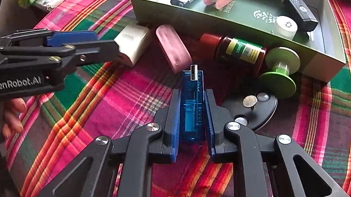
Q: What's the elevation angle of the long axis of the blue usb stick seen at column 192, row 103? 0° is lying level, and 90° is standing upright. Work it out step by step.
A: Ends: upper column 192, row 65; lower column 191, row 142
Axis, lower to upper (right, down, forward): (0.05, -0.97, 0.23)
Up: (-0.13, -0.41, -0.90)
Result: 11 degrees
